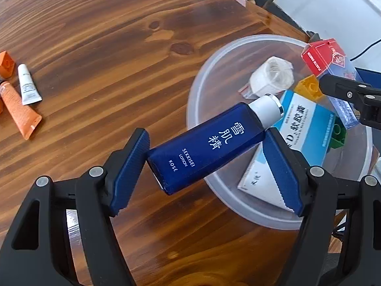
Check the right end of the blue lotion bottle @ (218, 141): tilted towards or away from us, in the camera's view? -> away
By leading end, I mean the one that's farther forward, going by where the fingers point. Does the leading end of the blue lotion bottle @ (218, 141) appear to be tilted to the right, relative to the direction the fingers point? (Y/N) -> Y
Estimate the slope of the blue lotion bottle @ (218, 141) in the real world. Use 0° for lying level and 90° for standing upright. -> 3 deg
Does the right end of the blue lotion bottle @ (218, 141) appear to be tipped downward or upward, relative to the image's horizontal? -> up
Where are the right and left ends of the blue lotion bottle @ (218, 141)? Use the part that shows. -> (279, 101) and (155, 176)
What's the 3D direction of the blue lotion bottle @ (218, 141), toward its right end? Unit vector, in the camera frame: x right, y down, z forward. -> (0.86, -0.49, 0.10)
